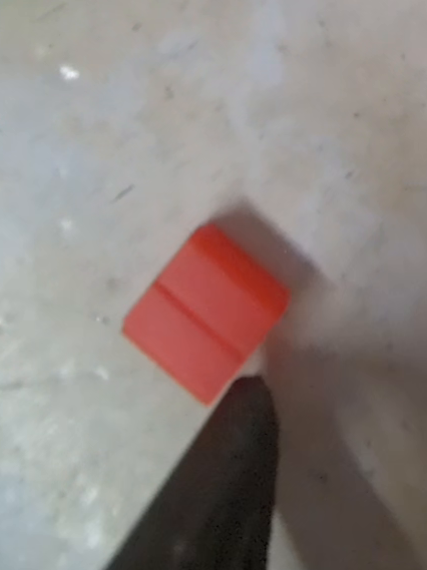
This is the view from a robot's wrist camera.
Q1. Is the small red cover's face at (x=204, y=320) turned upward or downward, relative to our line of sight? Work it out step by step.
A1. Normal (right, down, forward): (-0.25, 0.29, -0.92)
Result: Downward.

